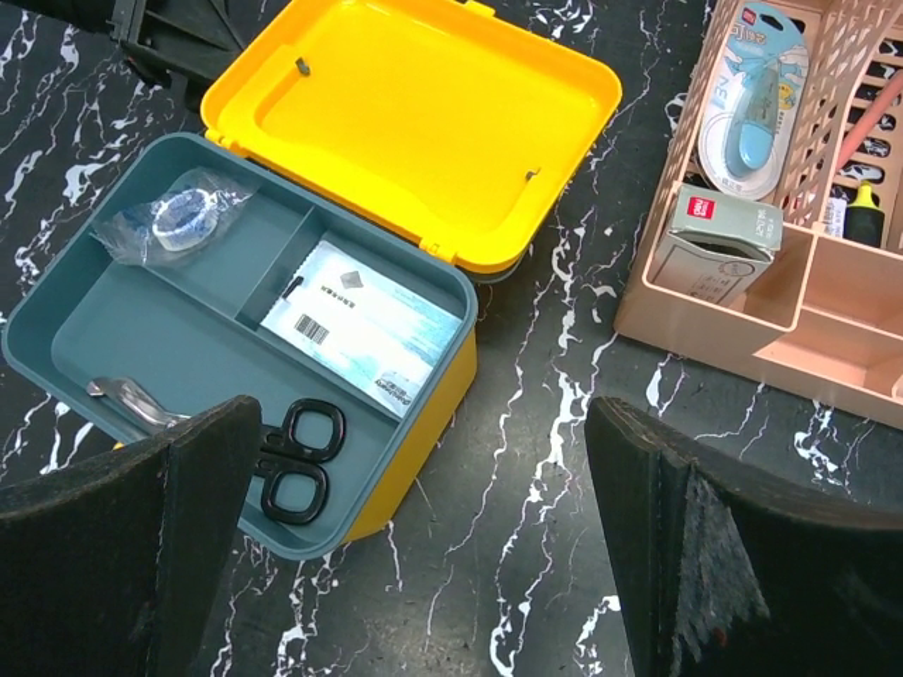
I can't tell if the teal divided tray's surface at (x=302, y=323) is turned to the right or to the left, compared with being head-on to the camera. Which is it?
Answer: Left
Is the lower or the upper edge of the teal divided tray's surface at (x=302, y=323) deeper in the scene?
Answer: Upper
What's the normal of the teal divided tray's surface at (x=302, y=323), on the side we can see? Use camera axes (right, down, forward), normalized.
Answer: x=-0.13, y=-0.27, z=-0.95
